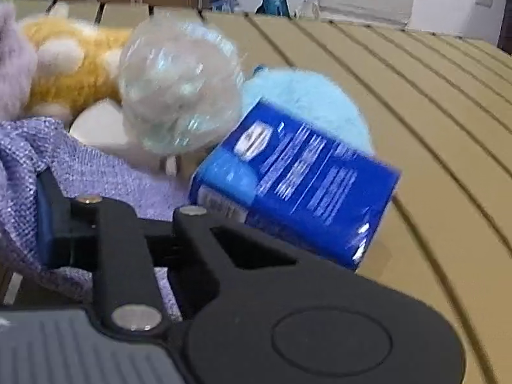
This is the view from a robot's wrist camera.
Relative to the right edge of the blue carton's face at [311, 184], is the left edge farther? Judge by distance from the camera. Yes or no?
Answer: No
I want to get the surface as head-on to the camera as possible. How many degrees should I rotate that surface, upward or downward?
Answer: Turn it 40° downward
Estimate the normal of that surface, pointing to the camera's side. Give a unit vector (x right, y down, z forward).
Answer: [0.18, -0.61, -0.77]
